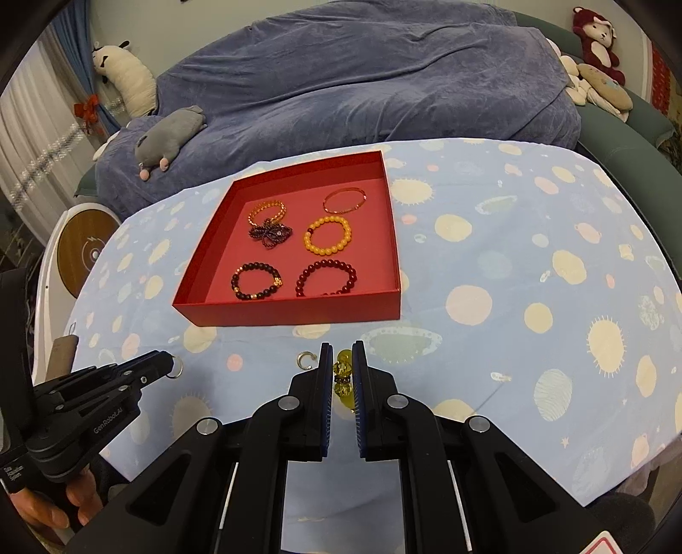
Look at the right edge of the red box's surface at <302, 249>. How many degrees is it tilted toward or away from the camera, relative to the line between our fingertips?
12° toward.
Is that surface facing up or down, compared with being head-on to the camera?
Up.
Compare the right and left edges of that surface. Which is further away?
Left.
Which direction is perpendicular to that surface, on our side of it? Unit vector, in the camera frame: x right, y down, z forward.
(-0.20, -0.59, -0.78)
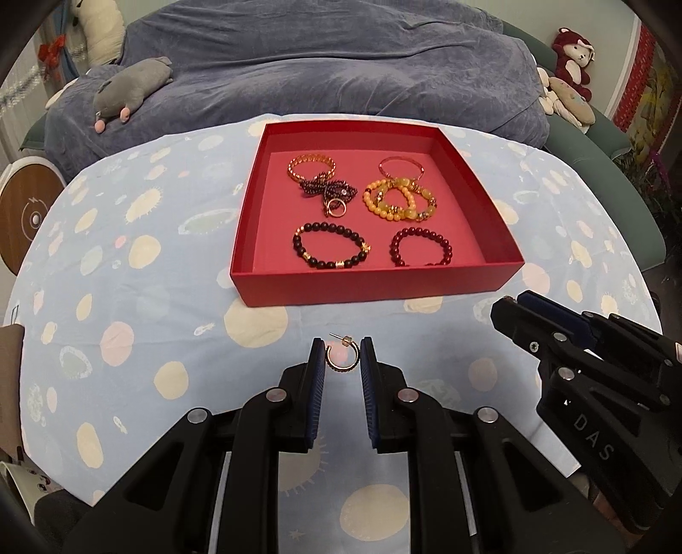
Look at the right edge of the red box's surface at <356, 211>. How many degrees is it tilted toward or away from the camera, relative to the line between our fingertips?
2° away.
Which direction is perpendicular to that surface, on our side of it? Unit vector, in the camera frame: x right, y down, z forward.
(0.05, -0.52, -0.85)
